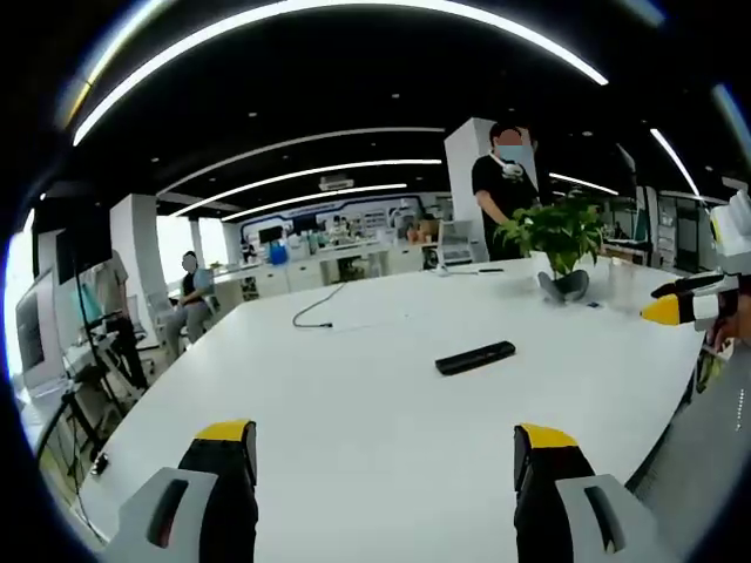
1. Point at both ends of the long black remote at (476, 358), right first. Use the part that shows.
(514, 346) and (436, 369)
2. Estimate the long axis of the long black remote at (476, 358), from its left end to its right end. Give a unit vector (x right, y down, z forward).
x=0.98, y=-0.17, z=0.11
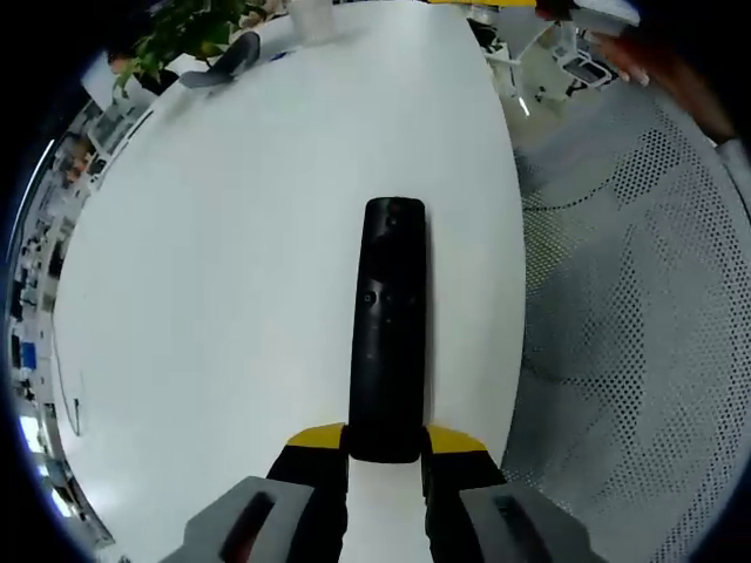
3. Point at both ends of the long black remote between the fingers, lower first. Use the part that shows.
(382, 462) and (398, 197)
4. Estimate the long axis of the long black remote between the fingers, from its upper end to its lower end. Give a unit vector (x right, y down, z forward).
x=-0.07, y=0.96, z=-0.27
